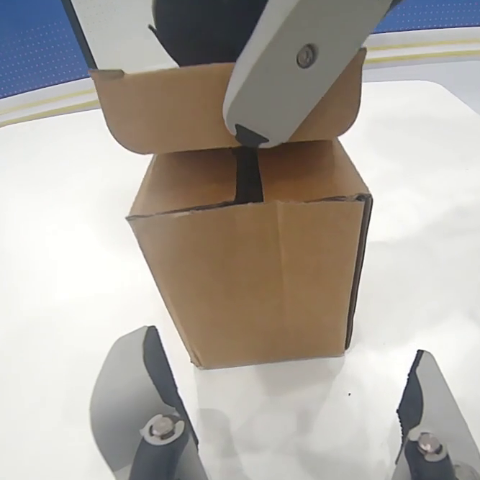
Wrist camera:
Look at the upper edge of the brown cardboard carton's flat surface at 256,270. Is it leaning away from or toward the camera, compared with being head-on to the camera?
toward

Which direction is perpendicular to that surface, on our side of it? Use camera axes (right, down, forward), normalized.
[-0.01, 0.53, -0.85]

